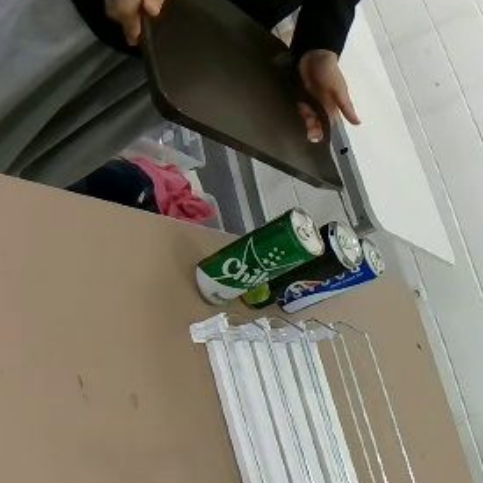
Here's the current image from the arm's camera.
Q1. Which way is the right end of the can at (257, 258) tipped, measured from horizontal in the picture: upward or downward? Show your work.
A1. Ends: right (316, 228); left (198, 288)
Result: upward

